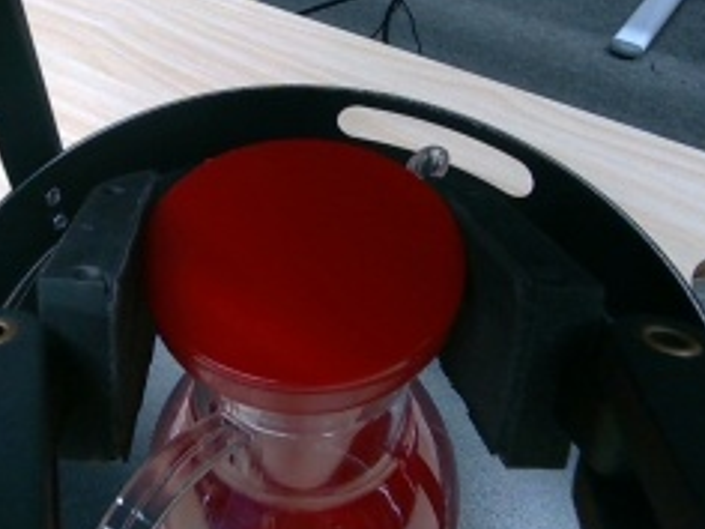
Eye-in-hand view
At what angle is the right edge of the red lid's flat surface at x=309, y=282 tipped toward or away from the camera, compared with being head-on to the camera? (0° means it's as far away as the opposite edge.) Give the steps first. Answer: Normal (right, down, forward): (0.10, -0.62, -0.78)
Result: 4 degrees away
